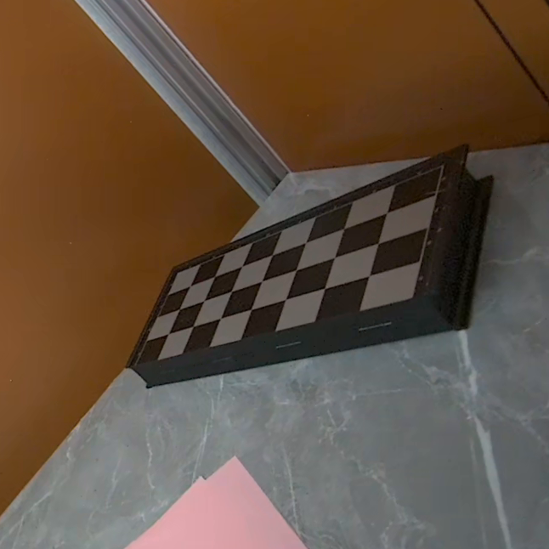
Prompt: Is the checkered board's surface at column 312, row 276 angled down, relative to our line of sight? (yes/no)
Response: No

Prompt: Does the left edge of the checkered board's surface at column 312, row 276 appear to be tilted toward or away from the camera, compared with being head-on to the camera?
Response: Away from the camera

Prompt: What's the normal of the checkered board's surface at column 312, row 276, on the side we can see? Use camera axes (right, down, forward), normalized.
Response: (-0.57, -0.66, -0.49)

